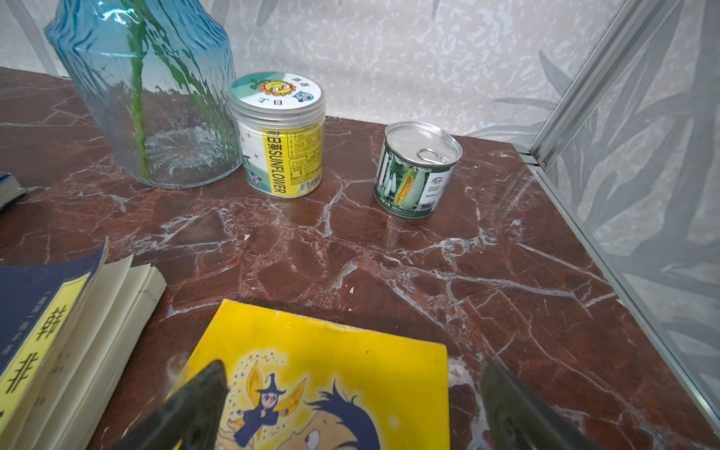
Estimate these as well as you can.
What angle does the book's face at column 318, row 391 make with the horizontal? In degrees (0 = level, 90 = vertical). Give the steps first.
Normal (right, down, forward): x=0.10, y=-0.66, z=-0.74
Up: x=0.14, y=-0.69, z=-0.71
Result: 3°
